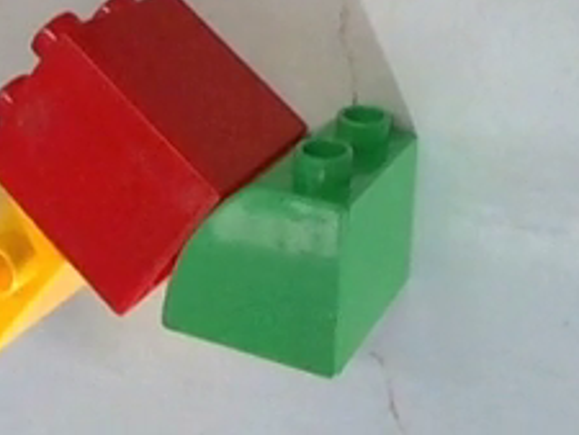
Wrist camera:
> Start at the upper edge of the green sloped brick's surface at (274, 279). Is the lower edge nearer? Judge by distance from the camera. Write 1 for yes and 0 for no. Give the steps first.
Normal (right, down, forward): [-0.46, 0.40, -0.80]
Result: 0
